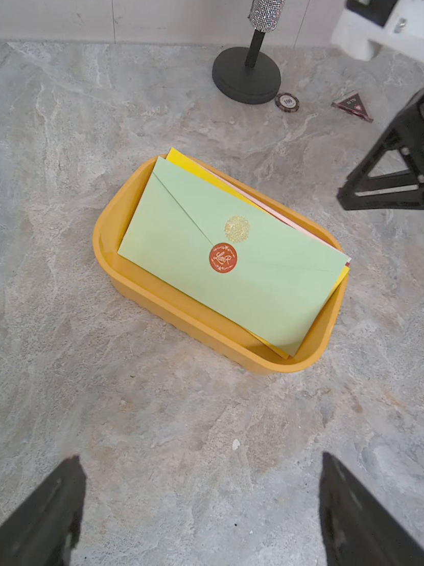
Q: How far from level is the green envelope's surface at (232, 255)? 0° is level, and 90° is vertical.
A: 41 degrees
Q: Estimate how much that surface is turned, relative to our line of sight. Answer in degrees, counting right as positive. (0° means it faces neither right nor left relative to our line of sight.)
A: -7
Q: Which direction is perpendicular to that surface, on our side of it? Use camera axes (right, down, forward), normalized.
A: x=-0.18, y=0.21, z=-0.96
